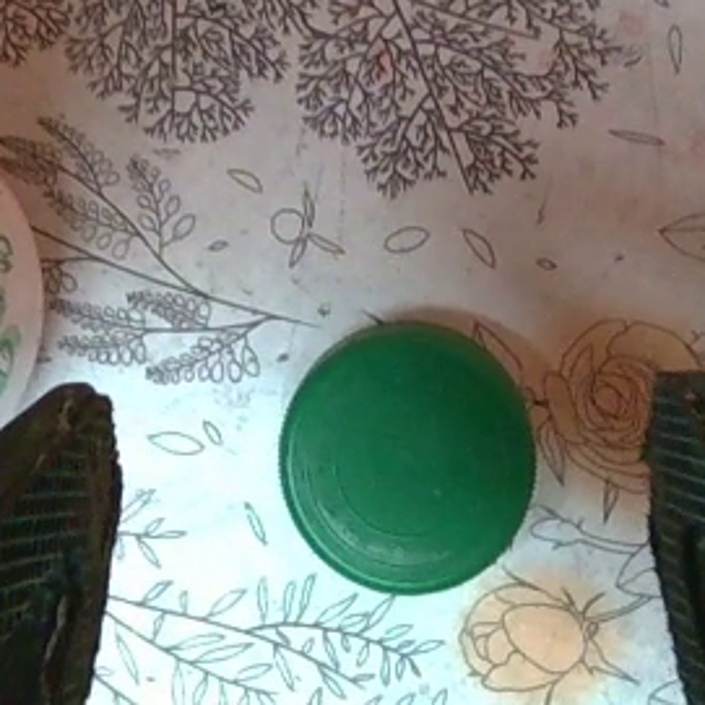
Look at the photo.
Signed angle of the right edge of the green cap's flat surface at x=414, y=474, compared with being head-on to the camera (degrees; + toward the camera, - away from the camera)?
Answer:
2
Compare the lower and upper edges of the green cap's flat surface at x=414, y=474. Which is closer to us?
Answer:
the upper edge
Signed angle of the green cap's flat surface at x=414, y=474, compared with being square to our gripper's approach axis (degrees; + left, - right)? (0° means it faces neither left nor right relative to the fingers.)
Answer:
5
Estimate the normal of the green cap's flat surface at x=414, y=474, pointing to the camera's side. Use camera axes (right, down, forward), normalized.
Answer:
(-0.09, 0.07, -0.99)
